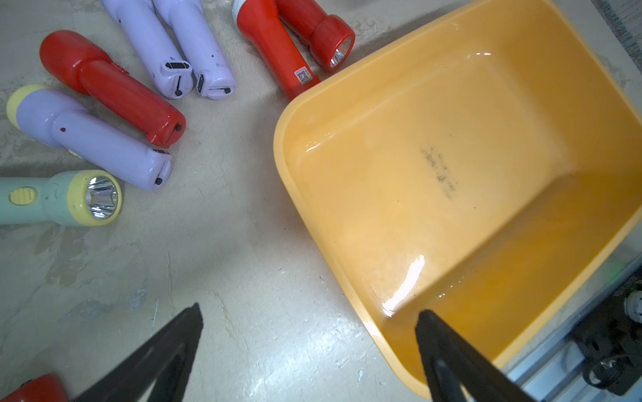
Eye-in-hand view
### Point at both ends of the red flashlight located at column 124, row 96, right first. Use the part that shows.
column 180, row 137 and column 45, row 38

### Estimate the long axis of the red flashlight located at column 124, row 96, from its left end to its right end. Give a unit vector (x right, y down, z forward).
x=0.81, y=0.57, z=0.12

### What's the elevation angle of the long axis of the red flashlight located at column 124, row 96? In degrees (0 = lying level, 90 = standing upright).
4 degrees

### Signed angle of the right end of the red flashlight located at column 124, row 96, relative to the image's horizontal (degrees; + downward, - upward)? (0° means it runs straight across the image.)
36

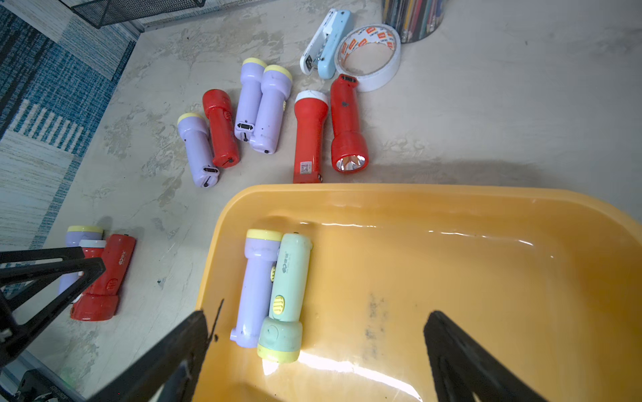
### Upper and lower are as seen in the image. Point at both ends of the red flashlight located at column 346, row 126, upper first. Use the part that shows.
column 342, row 74 and column 350, row 172

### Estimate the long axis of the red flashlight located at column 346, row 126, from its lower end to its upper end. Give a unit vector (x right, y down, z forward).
x=-0.04, y=-0.95, z=0.32

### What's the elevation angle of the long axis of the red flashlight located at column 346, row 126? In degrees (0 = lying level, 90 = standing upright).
0 degrees

